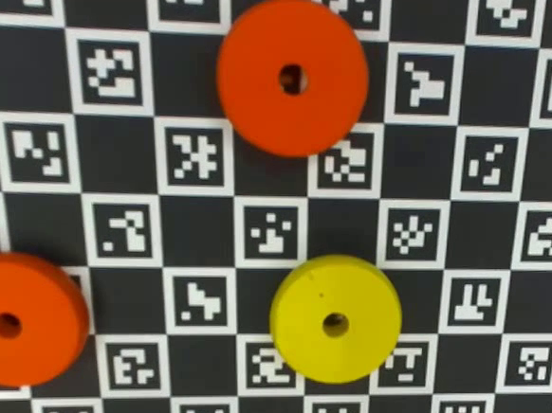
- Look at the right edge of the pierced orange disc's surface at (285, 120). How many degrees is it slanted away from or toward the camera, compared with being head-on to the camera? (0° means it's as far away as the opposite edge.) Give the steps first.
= Normal (right, down, forward): x=-0.01, y=0.17, z=-0.99
Result: 0 degrees
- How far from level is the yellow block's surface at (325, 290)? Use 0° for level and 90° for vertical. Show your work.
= Normal (right, down, forward): x=0.01, y=0.17, z=-0.99
Up: x=0.01, y=0.18, z=-0.98
Result: 1 degree
